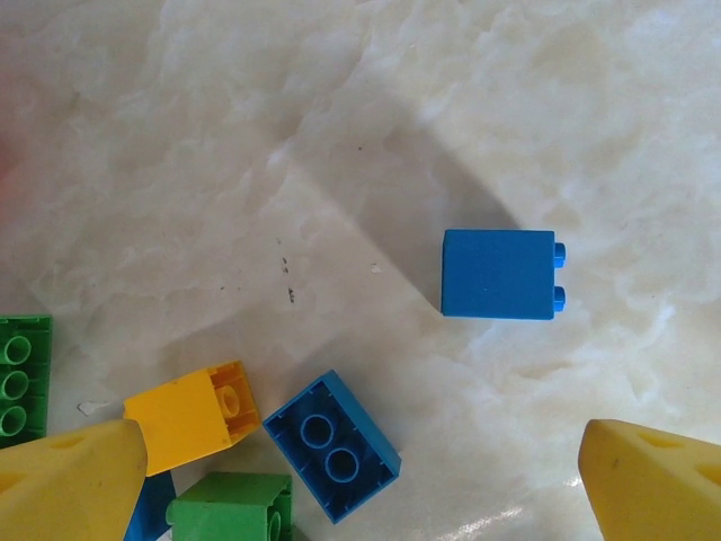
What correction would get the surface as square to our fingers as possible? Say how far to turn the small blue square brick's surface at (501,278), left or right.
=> Turn it 10° right
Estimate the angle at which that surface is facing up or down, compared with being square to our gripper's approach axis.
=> 30° up
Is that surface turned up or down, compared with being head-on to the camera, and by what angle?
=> 4° up
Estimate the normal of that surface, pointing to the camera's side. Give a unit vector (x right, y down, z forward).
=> (-0.15, -0.09, -0.98)
